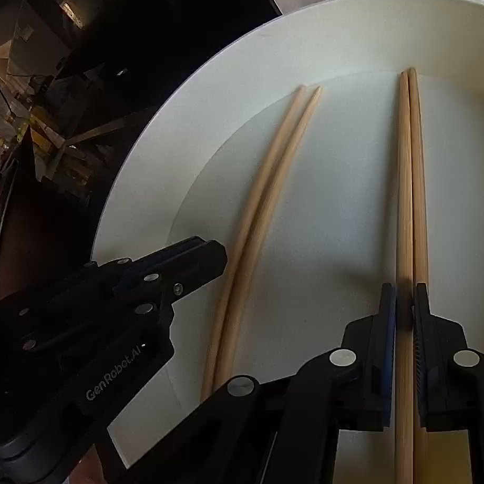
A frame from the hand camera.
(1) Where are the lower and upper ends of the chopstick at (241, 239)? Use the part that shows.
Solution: (204, 400) and (303, 85)
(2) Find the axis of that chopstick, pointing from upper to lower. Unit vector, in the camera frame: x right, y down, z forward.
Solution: x=-0.32, y=0.94, z=-0.14
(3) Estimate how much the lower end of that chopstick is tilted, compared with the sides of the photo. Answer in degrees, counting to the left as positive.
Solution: 18
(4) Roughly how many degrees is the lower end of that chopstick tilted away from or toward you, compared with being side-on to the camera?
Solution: 11 deg toward
